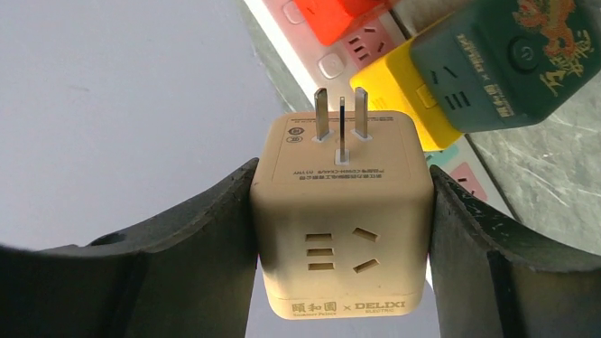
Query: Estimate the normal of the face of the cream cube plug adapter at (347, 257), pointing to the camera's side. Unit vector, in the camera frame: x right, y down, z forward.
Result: (-0.11, 0.56, -0.82)
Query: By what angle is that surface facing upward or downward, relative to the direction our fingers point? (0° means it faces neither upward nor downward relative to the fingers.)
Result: up by 23°
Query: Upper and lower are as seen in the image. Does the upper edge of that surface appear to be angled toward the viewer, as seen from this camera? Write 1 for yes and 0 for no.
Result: 1
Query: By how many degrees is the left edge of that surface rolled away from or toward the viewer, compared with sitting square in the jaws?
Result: toward by 2°
